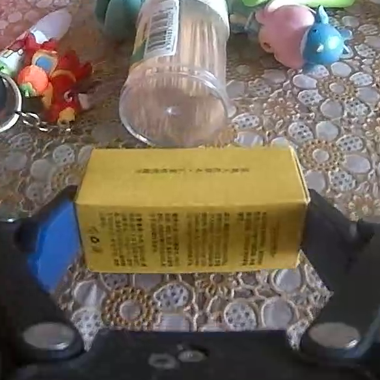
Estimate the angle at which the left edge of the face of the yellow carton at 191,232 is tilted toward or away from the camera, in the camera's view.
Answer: toward by 1 deg
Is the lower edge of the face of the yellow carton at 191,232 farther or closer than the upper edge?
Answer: farther
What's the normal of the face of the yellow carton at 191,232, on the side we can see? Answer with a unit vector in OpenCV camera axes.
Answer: [0.01, 0.57, -0.82]
